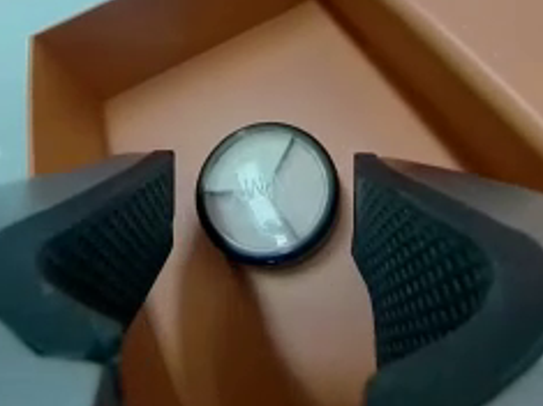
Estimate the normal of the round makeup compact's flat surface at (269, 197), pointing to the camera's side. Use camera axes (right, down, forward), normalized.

(-0.14, -0.23, -0.96)

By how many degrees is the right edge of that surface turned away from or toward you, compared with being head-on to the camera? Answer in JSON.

{"direction": "toward", "degrees": 9}

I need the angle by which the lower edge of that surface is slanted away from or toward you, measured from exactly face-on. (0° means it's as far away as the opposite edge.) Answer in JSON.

{"direction": "toward", "degrees": 14}

